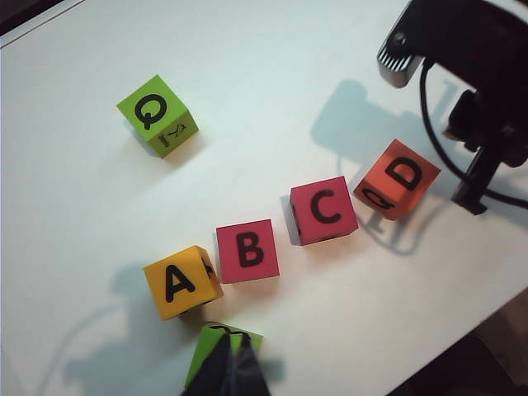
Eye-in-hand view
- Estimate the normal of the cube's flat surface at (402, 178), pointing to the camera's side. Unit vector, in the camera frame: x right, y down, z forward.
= (-0.06, -0.22, -0.97)
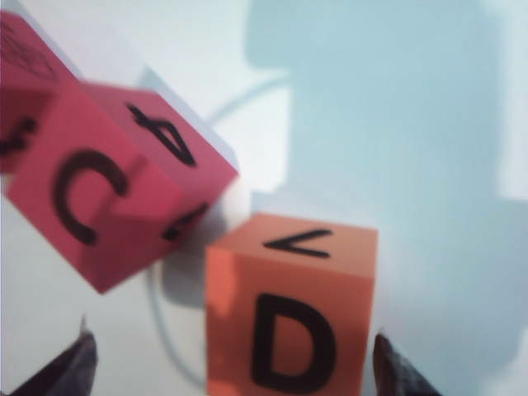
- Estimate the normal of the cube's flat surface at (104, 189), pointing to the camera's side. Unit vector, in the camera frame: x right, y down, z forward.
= (-0.28, 0.21, -0.94)
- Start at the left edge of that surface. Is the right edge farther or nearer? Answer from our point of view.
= nearer
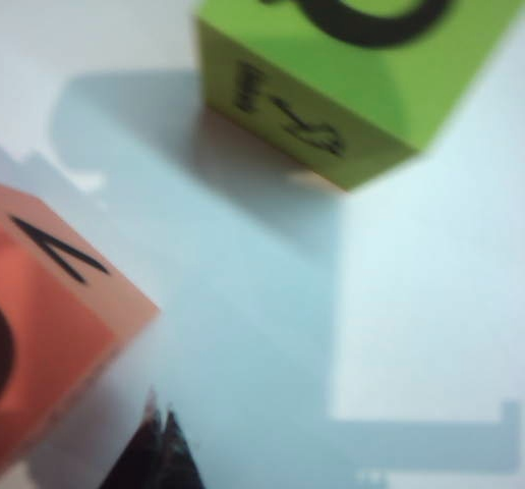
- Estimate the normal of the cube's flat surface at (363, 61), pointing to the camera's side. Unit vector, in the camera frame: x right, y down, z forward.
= (0.05, -0.01, -1.00)
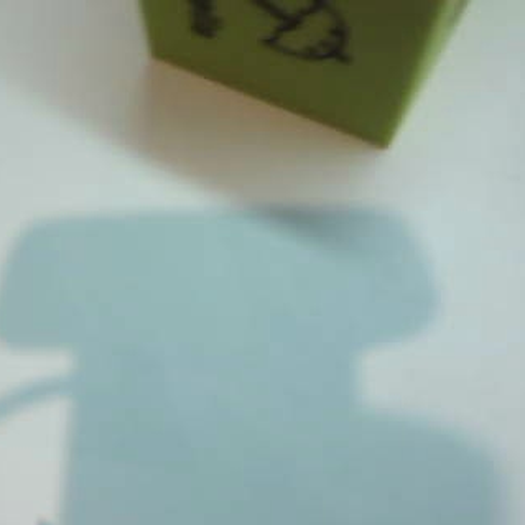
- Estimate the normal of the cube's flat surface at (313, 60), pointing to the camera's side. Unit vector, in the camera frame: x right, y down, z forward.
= (-0.45, 0.85, -0.26)
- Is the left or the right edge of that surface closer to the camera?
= right
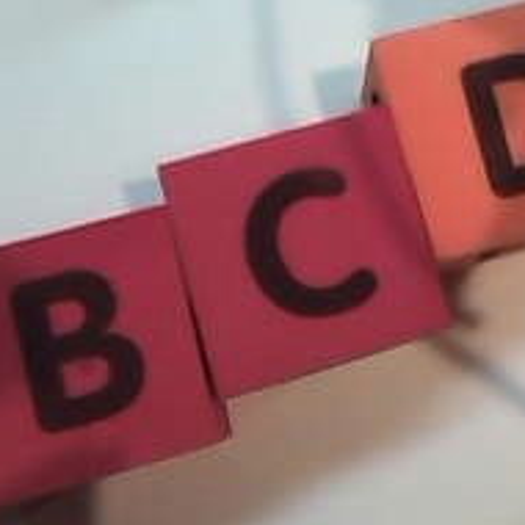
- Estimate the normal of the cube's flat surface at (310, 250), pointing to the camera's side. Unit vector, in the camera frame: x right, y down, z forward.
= (-0.02, -0.08, -1.00)
